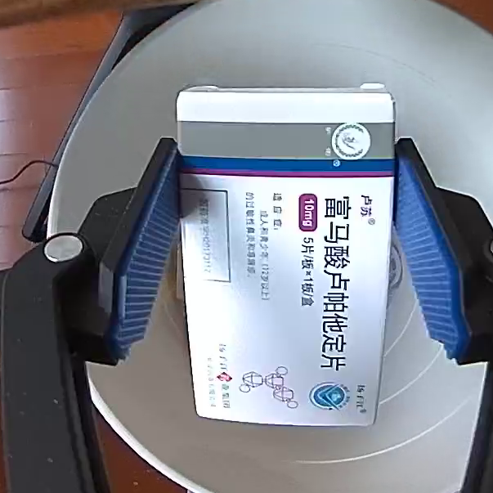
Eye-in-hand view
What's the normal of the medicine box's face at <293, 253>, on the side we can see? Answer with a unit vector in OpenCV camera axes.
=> x=-0.18, y=0.36, z=-0.91
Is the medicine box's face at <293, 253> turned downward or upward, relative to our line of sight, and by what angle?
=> 22 deg down.
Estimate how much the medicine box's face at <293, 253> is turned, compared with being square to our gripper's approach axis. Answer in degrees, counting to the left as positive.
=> 7
